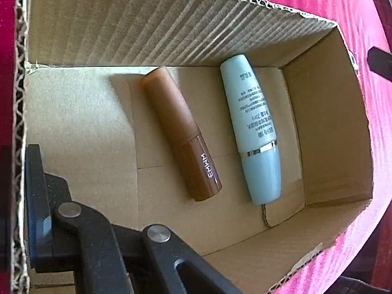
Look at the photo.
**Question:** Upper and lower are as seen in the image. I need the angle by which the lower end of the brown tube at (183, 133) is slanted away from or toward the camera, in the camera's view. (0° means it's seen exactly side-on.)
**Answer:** Away by 4 deg

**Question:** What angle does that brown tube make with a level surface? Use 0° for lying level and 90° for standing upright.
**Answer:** 1 deg

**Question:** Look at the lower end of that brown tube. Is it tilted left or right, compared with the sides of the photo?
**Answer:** Right

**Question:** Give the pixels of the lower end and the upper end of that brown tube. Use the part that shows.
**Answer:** (208, 198) and (153, 70)

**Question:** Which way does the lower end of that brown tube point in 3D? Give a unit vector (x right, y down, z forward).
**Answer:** x=0.42, y=0.90, z=0.12

